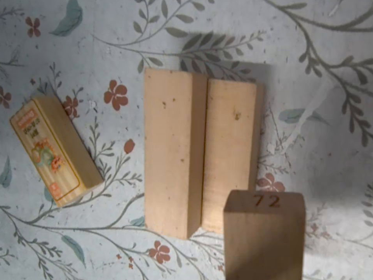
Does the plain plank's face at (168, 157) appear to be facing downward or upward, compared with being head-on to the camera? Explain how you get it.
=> Normal (right, down, forward): x=-0.51, y=0.17, z=-0.84
Result: downward
